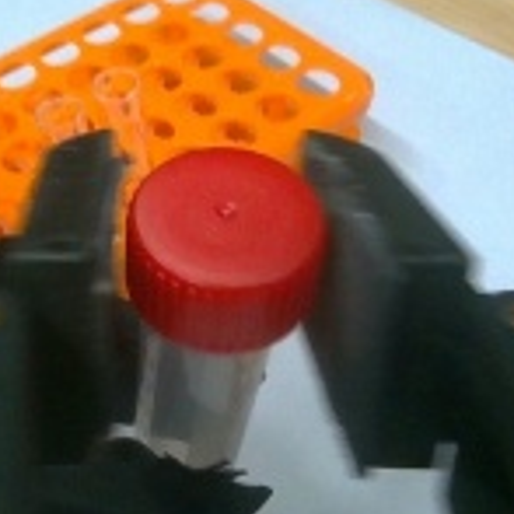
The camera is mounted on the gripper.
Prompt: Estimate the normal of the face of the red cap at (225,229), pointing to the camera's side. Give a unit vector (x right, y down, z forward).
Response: (0.16, -0.61, -0.77)

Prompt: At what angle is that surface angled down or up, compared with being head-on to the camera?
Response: up by 40 deg

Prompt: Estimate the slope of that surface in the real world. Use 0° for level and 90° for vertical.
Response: 8 deg

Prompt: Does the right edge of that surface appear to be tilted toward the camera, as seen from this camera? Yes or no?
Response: no

